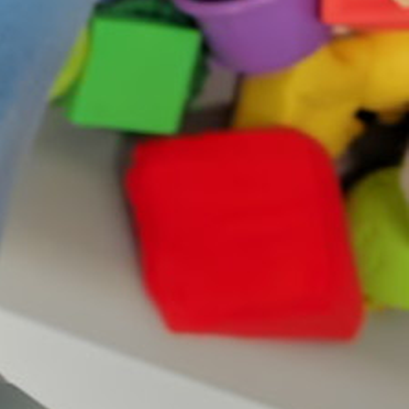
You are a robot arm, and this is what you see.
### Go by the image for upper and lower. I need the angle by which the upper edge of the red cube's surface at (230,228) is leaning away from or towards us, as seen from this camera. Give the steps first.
Normal (right, down, forward): x=-0.06, y=-0.18, z=-0.98
Result: away by 9 degrees

